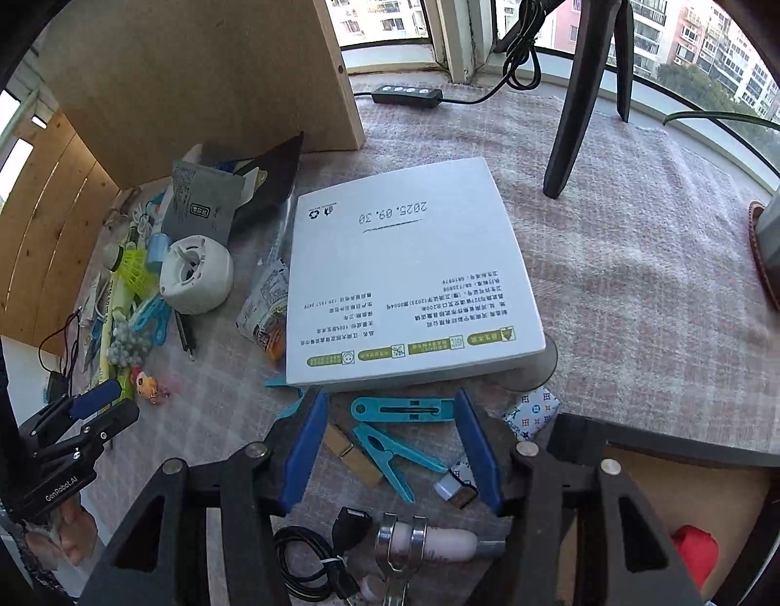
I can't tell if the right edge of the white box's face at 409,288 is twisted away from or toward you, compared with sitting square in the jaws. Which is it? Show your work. Normal (right, down, forward): [-0.22, -0.37, -0.90]
Line between the fingertips: [1.00, 0.00, 0.00]
Result: toward
